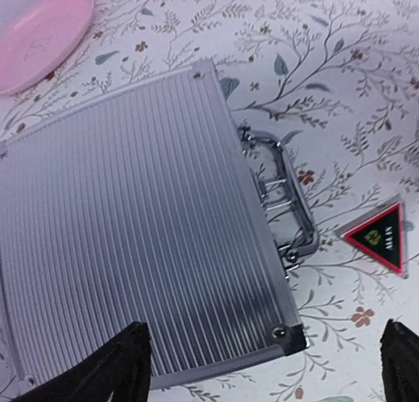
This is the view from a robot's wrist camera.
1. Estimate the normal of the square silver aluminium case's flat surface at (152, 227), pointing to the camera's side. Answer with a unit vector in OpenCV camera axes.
(-0.15, -0.27, -0.95)
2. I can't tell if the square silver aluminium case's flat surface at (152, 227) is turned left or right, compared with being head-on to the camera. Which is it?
Left.
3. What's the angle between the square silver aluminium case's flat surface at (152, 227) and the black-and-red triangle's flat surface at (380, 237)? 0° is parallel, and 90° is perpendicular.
2°.
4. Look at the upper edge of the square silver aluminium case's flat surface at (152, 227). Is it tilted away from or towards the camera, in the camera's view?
Away.
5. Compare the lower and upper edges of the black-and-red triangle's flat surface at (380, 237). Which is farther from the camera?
Upper.
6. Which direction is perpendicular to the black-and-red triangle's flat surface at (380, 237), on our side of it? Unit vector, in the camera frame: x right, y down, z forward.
(-0.17, -0.30, -0.94)
